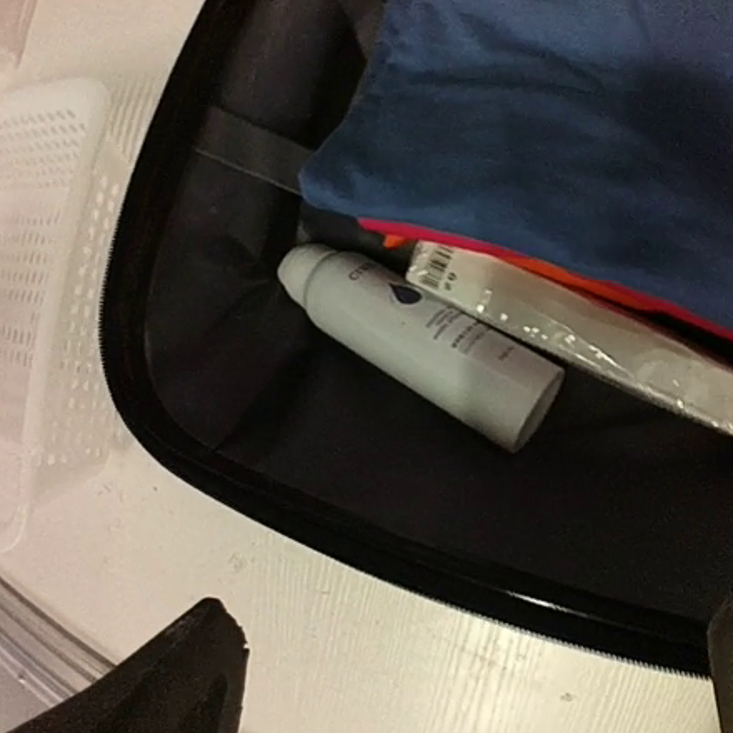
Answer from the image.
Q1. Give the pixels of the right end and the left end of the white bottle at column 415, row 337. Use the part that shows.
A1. column 542, row 419 and column 288, row 253

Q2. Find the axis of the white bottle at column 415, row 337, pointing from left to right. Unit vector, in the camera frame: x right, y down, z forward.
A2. x=0.73, y=0.52, z=-0.44

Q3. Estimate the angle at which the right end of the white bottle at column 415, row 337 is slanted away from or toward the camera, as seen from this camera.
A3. 26° toward

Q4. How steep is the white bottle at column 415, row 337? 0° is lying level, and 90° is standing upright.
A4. 7°

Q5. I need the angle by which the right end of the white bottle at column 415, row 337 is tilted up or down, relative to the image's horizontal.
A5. 33° down

